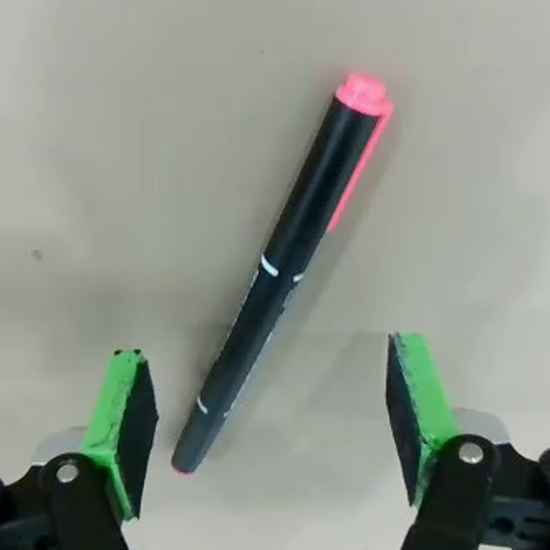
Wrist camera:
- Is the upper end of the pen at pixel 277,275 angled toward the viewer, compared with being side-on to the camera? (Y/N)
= Y
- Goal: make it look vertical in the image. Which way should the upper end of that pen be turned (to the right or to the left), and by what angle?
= turn it to the left by 26 degrees
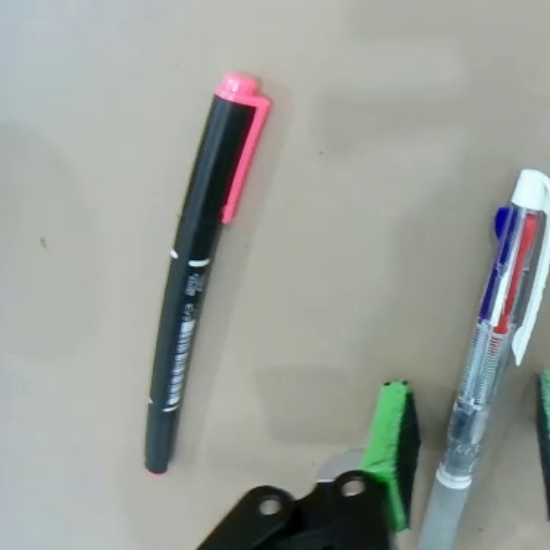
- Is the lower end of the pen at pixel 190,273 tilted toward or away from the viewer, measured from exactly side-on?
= away from the viewer
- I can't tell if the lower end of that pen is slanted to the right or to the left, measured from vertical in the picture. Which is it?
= to the left
